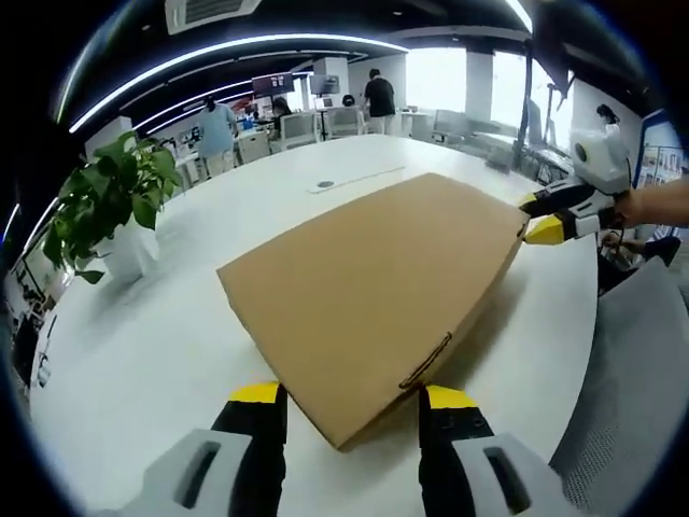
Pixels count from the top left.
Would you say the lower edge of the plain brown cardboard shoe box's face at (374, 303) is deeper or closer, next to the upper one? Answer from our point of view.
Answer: Closer
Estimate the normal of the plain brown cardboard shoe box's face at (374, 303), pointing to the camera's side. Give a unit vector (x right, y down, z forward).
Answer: x=-0.06, y=-0.75, z=-0.66
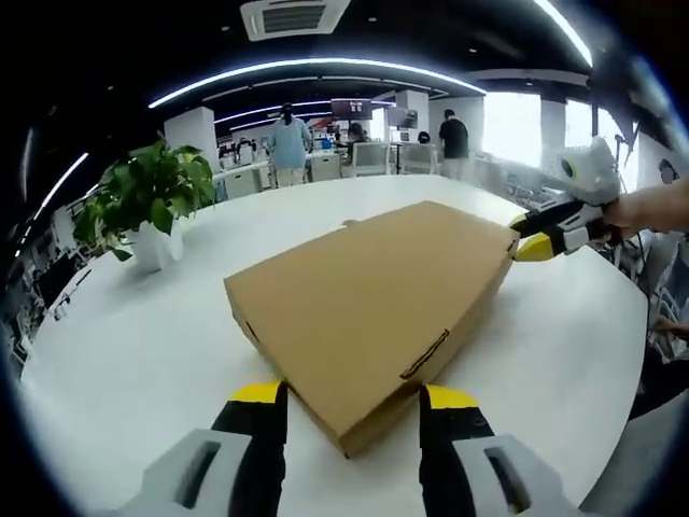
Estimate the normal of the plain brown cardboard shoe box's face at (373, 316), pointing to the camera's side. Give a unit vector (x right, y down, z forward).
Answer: x=-0.05, y=-0.85, z=-0.52
